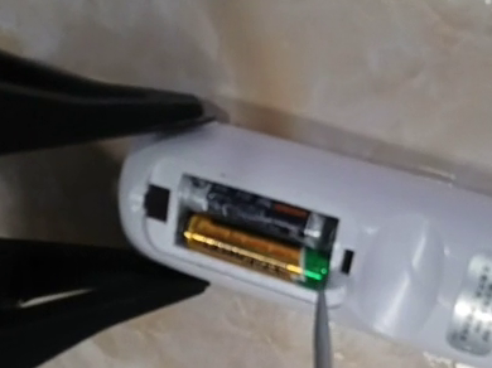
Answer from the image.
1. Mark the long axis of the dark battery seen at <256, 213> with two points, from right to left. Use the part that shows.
<333, 236> and <179, 189>
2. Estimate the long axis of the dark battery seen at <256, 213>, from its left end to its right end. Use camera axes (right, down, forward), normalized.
(0.88, 0.26, -0.39)
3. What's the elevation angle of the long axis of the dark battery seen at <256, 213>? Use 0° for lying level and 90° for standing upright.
0 deg
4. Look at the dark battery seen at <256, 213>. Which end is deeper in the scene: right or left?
left
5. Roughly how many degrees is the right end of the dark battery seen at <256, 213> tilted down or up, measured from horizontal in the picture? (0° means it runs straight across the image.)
17 deg down
